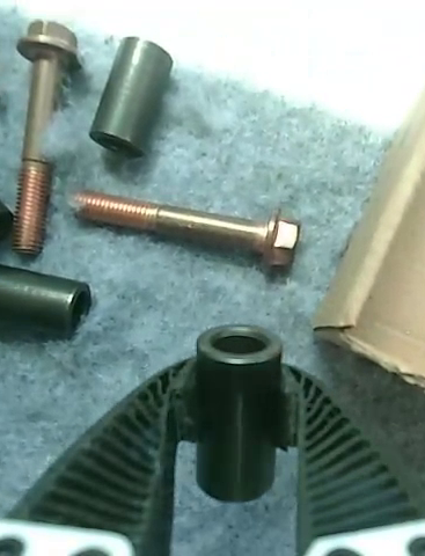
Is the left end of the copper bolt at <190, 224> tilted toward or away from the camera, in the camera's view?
away
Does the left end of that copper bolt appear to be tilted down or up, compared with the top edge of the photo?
up
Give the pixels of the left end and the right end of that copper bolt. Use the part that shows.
<74, 202> and <297, 245>
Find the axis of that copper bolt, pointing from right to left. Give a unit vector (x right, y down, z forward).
x=-0.96, y=-0.20, z=0.19
